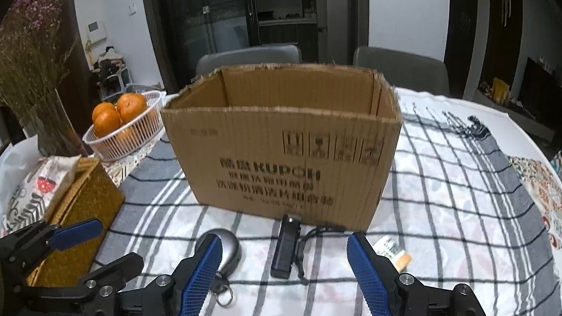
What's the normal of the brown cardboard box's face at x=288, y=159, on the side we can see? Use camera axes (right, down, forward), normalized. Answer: x=-0.27, y=0.63, z=-0.73
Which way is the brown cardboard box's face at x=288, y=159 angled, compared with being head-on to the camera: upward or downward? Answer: downward
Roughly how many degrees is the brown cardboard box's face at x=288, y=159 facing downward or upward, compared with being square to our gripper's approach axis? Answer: 31 deg downward
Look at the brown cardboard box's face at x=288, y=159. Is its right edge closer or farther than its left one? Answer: closer
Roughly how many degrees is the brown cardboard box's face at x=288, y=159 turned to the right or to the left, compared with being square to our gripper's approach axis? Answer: 17 deg to the left
